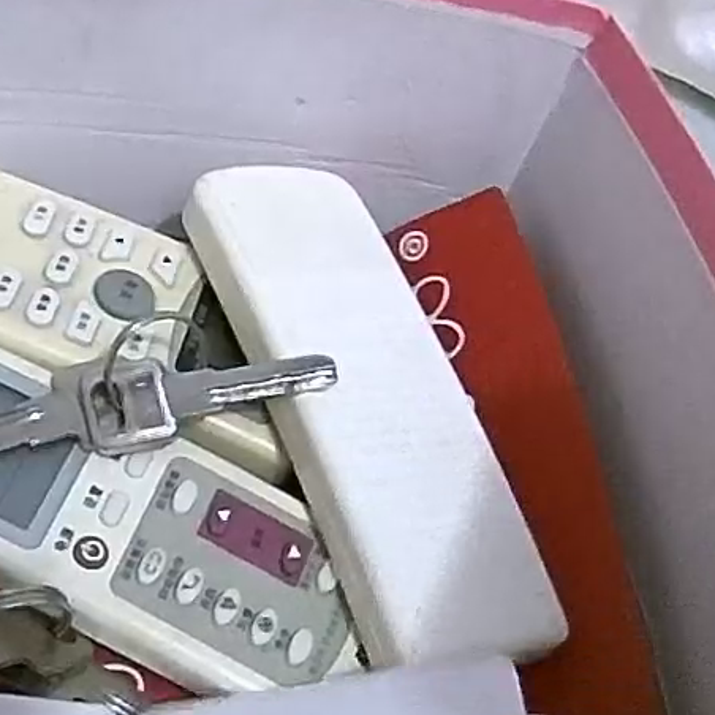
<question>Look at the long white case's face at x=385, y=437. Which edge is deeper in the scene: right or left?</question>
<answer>the right edge</answer>
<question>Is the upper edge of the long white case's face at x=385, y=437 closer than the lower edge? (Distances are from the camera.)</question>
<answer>no</answer>
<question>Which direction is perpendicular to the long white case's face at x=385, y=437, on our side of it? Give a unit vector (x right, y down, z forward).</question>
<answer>[0.40, -0.58, -0.71]</answer>
